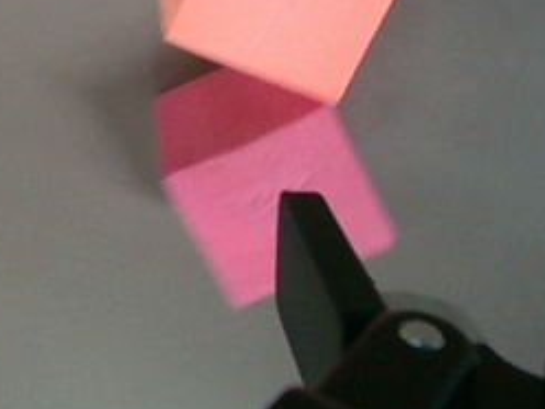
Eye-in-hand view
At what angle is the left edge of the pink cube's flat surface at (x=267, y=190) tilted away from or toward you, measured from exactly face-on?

Toward by 11°

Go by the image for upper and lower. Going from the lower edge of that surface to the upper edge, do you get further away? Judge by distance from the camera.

No

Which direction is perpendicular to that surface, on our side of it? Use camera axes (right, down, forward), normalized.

x=0.16, y=0.56, z=-0.81

